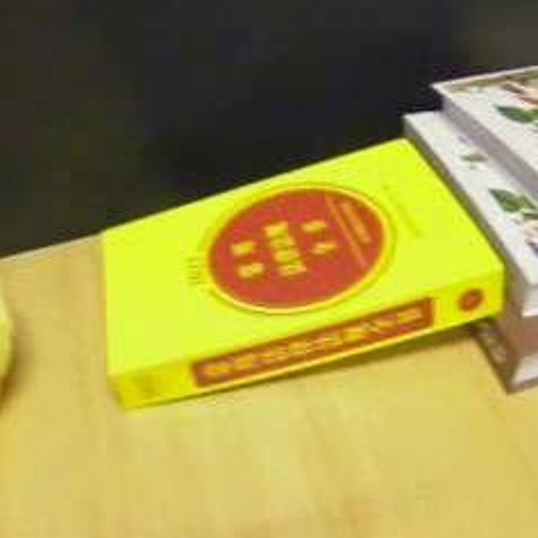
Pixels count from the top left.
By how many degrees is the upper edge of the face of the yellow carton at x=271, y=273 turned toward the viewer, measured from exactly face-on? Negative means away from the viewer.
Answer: -49
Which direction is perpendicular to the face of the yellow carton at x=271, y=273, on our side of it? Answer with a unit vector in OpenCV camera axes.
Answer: x=-0.21, y=-0.74, z=-0.64
